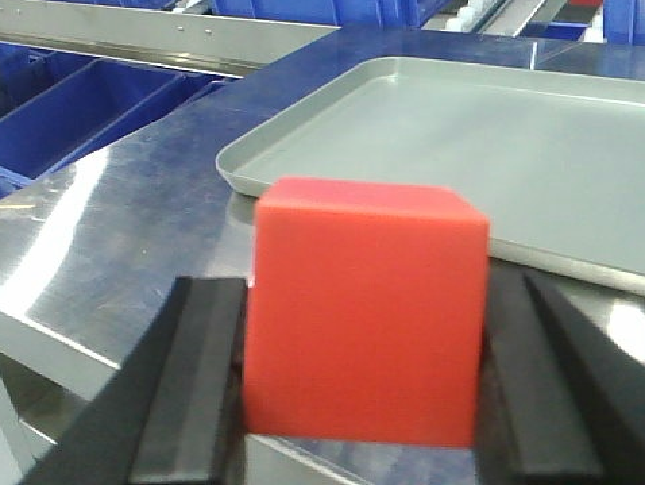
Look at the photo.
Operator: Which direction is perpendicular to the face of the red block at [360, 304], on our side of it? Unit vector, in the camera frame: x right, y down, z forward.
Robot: (-0.01, 0.37, -0.93)
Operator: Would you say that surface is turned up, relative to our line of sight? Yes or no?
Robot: No.
